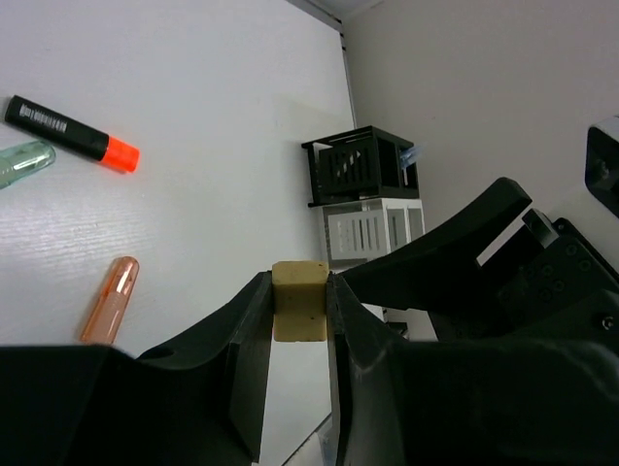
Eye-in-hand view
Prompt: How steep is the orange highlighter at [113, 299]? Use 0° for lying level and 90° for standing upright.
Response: 3°

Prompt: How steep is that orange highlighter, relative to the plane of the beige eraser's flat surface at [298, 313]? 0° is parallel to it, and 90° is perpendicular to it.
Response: 54°

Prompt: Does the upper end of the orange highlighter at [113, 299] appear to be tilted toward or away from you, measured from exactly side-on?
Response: Away

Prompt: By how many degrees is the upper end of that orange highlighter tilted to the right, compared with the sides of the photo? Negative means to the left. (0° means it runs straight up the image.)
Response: 22

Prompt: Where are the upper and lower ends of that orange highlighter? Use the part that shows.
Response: [130, 257] and [94, 344]

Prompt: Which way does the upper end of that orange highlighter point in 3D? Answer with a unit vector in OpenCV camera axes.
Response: (0.15, -0.87, 0.47)

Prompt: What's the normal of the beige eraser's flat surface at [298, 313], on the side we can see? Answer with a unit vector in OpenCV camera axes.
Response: (0.12, 0.48, -0.87)

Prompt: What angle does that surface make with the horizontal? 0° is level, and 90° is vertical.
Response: 57°

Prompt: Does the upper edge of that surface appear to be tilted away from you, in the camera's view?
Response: No

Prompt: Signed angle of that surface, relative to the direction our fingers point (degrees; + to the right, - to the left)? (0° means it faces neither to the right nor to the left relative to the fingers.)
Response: 8

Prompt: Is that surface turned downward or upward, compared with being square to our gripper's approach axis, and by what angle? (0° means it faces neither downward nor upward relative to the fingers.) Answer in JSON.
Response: {"direction": "up", "degrees": 21}

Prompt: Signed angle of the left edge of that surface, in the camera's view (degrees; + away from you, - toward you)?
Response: -7

